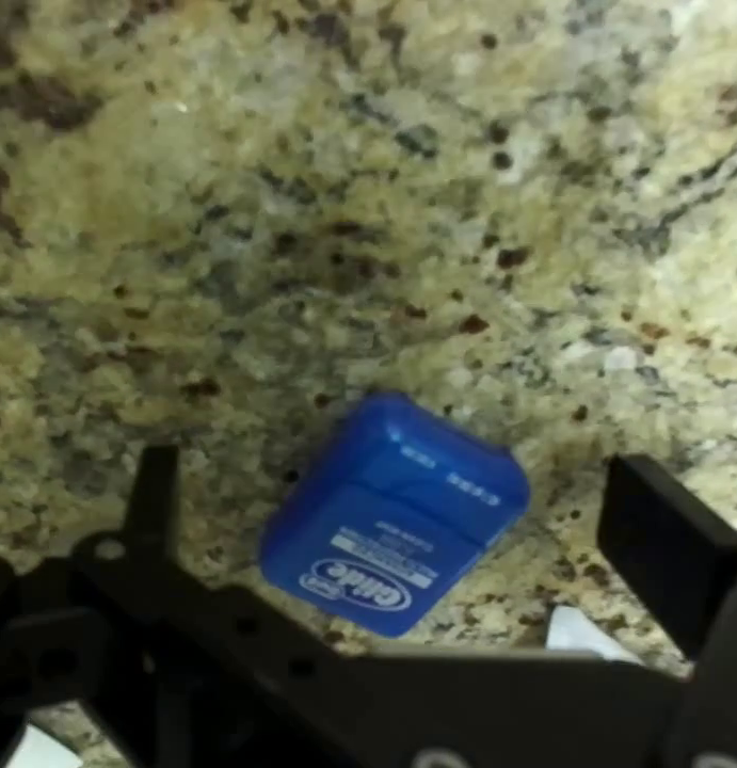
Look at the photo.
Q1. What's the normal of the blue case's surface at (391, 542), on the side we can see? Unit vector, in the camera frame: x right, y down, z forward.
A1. x=0.04, y=0.50, z=-0.86

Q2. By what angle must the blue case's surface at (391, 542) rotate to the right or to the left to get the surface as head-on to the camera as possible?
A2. Turn it to the left by 4°.

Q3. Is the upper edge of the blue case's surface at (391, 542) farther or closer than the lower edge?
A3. Closer.

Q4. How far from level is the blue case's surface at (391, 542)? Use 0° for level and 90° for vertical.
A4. 4°.

